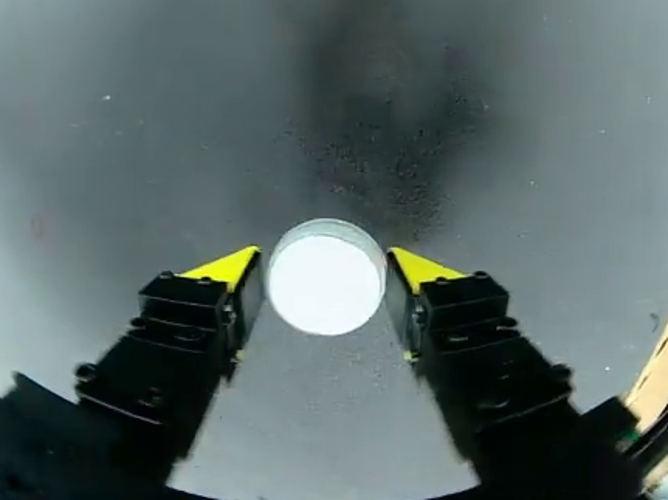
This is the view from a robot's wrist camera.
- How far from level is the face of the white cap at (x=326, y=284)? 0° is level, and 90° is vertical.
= 3°.
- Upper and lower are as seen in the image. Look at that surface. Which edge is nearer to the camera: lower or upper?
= Upper.
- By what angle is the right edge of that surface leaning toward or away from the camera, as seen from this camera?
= 3° toward.
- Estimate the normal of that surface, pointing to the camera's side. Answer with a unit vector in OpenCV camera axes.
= [-0.02, 0.19, -0.98]
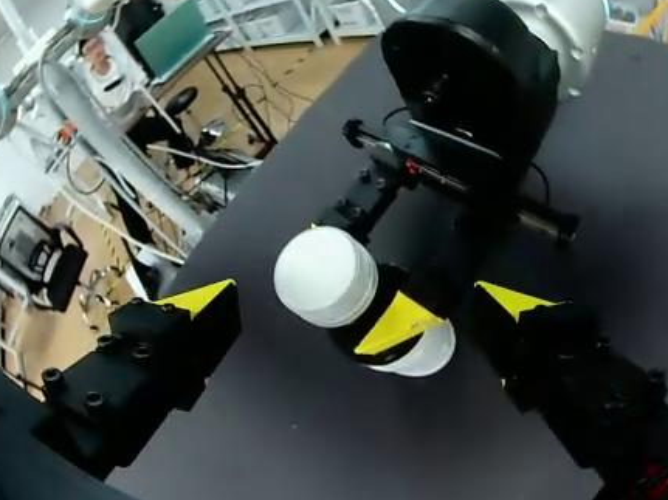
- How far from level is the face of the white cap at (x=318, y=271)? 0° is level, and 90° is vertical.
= 7°.
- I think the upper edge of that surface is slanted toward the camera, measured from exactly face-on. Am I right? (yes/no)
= No.
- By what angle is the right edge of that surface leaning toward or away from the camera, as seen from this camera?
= 27° toward.
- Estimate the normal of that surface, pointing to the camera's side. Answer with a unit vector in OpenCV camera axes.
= [-0.39, -0.35, -0.85]
